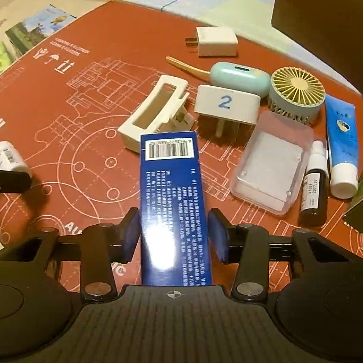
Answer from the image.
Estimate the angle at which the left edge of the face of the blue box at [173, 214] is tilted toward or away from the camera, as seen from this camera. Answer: 4° away from the camera
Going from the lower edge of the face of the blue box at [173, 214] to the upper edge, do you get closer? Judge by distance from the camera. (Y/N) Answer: N
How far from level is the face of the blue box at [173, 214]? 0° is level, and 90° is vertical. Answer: 3°
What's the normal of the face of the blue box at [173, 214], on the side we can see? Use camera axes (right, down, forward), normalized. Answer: x=-0.04, y=-0.46, z=-0.89
